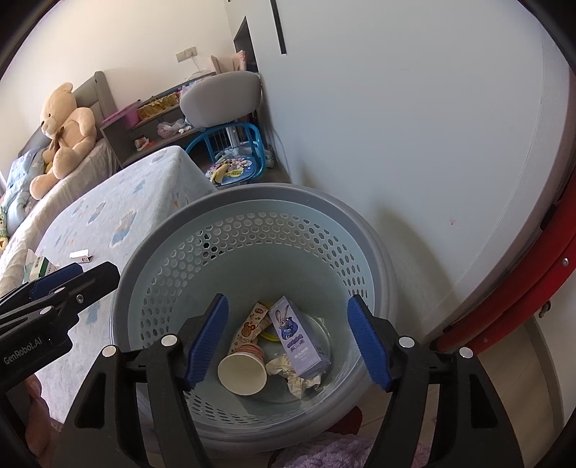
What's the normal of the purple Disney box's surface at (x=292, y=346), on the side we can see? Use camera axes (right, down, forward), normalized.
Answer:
x=-0.58, y=-0.63, z=-0.52
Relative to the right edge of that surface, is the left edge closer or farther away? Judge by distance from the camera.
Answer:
farther away
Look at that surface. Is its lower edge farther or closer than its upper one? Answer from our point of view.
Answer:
closer
